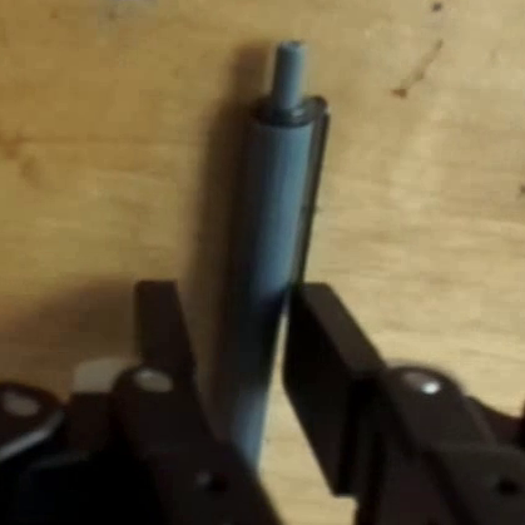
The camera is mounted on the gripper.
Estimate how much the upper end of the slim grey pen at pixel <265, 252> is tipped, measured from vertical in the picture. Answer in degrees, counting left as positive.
-10
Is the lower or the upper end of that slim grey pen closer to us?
The upper end.
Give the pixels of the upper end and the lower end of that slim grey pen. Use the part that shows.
<302, 42> and <229, 459>
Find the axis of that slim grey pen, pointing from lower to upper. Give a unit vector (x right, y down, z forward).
[0.15, -0.84, -0.52]
